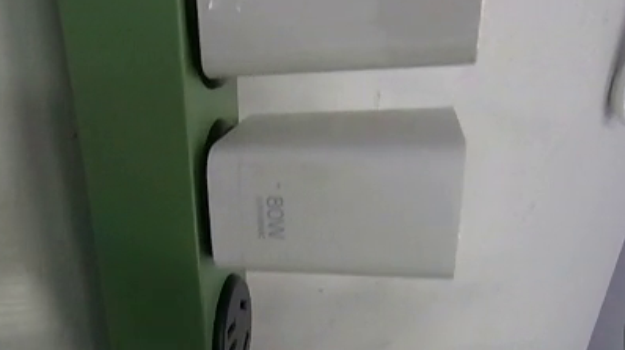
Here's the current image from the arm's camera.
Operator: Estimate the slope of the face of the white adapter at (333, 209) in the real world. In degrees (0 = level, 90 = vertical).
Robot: 63 deg
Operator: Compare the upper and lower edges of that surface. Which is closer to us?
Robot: upper
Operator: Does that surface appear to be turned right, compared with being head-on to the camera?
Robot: no
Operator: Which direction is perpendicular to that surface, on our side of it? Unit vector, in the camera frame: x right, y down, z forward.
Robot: [-0.21, 0.19, -0.96]
